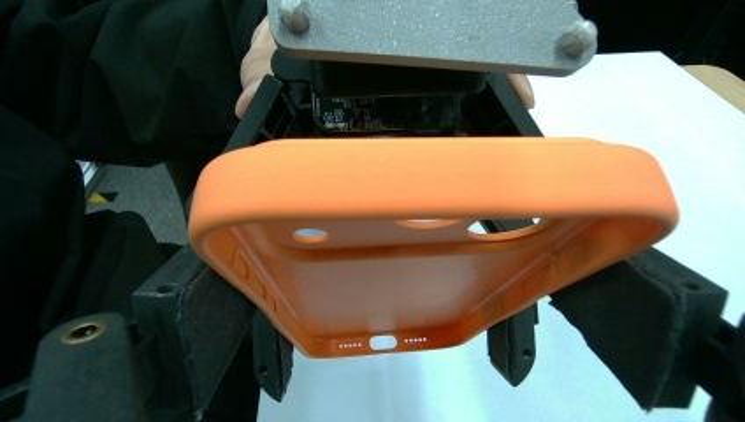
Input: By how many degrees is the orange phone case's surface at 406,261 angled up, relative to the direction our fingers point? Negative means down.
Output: -44
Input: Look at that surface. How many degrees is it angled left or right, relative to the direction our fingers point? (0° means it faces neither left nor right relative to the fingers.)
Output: Right by 5°.
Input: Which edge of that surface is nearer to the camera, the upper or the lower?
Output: Upper.
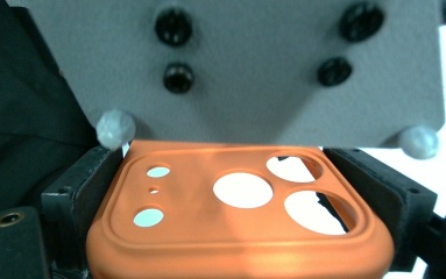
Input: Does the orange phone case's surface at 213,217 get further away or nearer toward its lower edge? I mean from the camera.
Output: Nearer.
